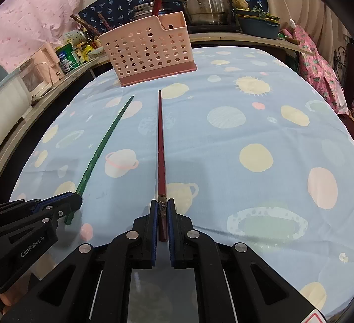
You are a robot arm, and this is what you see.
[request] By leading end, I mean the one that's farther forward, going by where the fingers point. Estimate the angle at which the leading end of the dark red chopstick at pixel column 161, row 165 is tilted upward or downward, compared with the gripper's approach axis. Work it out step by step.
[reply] Ends: upper column 159, row 90; lower column 162, row 241
Axis, lower to upper (right, down, forward): x=-0.08, y=-0.77, z=0.63
Fingers: x=-0.09, y=-0.22, z=0.97
Result: up by 38°
